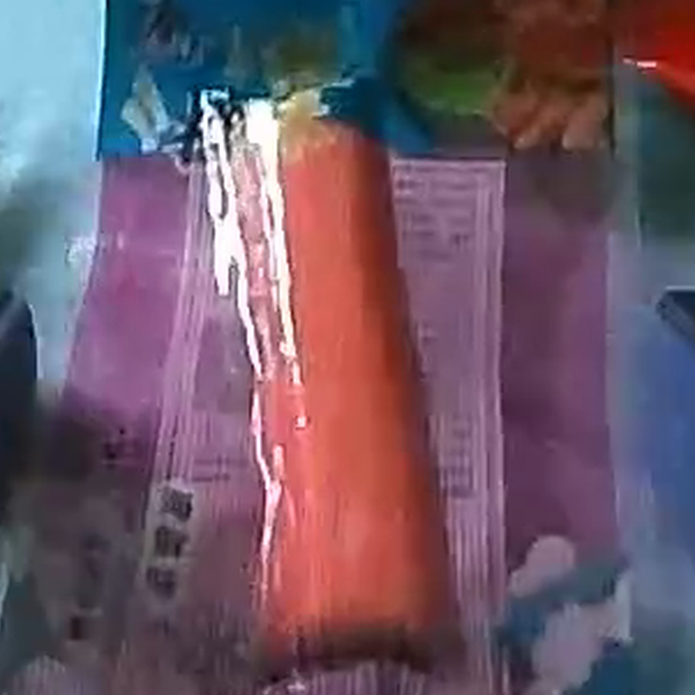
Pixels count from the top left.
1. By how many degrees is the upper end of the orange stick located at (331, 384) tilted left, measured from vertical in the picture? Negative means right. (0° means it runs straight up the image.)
7
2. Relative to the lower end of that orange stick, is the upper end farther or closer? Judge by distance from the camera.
farther
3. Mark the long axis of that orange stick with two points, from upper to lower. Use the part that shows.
(294, 97) and (368, 669)
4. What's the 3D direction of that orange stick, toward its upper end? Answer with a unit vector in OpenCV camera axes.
(-0.12, -0.86, 0.50)
